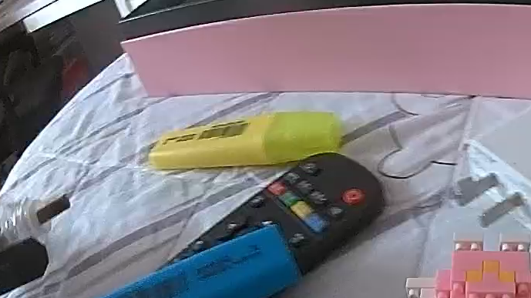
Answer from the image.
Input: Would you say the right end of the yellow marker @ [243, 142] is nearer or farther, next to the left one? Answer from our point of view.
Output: Nearer
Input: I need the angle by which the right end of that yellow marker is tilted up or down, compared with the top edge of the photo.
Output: 8 deg up
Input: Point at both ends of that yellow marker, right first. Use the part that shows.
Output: [341, 129] and [148, 157]
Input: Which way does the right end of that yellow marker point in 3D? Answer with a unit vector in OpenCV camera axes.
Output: x=0.87, y=-0.10, z=-0.49
